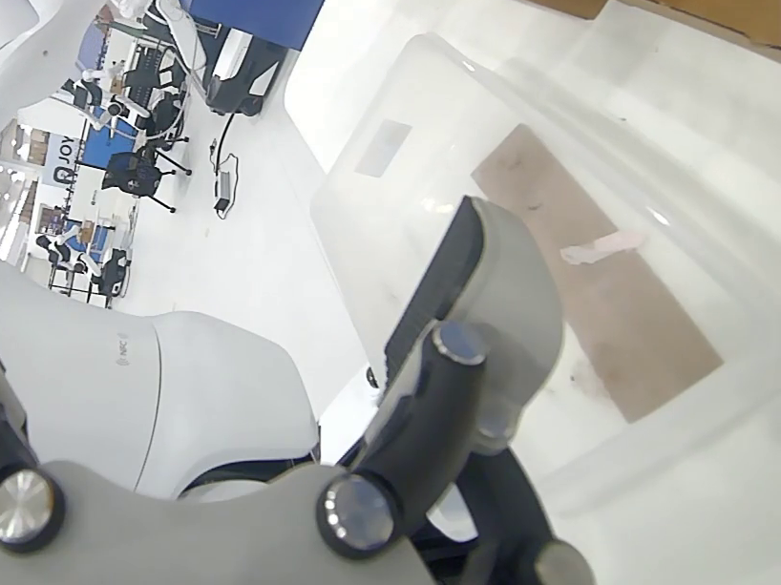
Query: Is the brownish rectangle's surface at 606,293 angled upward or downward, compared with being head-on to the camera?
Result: upward
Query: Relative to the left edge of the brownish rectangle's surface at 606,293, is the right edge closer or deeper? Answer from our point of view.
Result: closer
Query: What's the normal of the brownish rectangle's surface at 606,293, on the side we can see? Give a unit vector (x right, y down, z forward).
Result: [-0.74, -0.15, -0.65]
